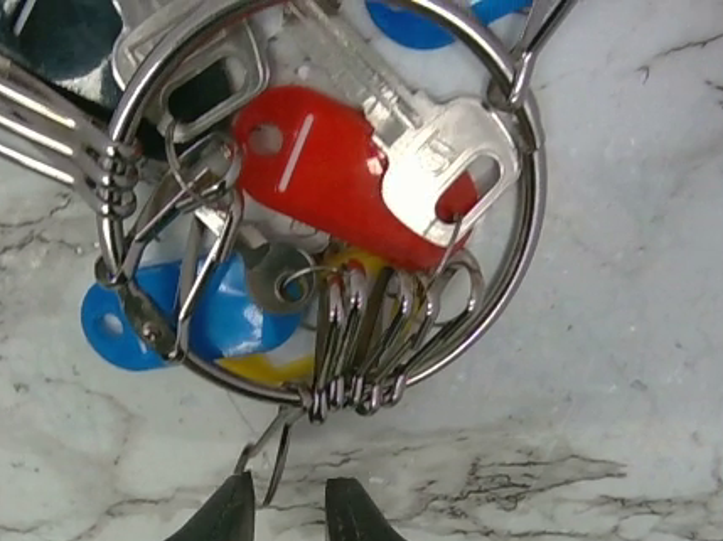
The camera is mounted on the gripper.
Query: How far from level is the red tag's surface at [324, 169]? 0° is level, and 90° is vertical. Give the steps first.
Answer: Normal (right, down, forward): x=0.04, y=0.17, z=-0.98
Up: x=0.02, y=0.39, z=-0.92
Result: 13 deg
